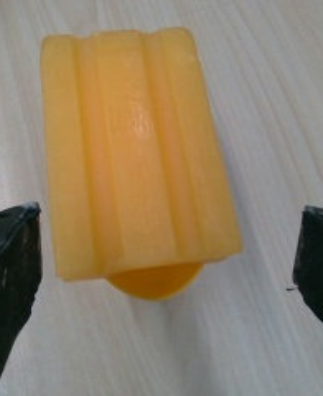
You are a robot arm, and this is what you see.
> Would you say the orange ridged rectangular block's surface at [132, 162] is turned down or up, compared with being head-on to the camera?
Up.
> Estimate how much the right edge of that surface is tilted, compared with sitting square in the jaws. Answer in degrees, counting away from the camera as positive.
3
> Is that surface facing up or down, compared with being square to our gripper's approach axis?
Up.
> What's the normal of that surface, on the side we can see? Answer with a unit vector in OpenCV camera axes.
[0.14, -0.30, -0.94]
